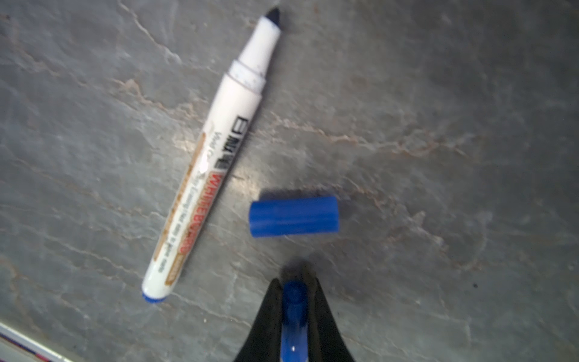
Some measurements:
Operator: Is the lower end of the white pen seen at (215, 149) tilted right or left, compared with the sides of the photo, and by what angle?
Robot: 23° left
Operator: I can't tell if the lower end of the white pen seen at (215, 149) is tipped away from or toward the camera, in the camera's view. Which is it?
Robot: away
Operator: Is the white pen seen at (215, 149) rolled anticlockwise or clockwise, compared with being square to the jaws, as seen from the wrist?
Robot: clockwise
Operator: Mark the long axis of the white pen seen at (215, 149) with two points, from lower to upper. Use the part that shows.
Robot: (149, 302) and (276, 7)
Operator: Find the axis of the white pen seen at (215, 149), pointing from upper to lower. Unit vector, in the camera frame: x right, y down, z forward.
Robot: [-0.49, 0.81, 0.31]
